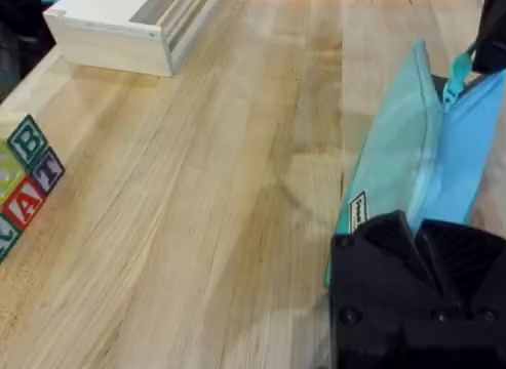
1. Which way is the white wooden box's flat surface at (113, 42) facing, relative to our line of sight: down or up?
down
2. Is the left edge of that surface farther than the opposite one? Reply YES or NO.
YES
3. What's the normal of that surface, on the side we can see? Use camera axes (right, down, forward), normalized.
[-0.22, 0.76, -0.61]
